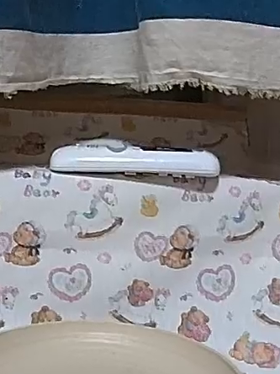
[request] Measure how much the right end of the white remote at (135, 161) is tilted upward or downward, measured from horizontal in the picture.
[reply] Down by 4 degrees.
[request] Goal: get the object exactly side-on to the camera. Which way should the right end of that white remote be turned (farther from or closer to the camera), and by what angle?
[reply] Turn it closer to the camera by 1 degree.
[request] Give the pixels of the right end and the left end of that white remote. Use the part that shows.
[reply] (220, 168) and (49, 156)
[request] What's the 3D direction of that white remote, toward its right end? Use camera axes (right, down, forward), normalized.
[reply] x=1.00, y=0.07, z=0.03
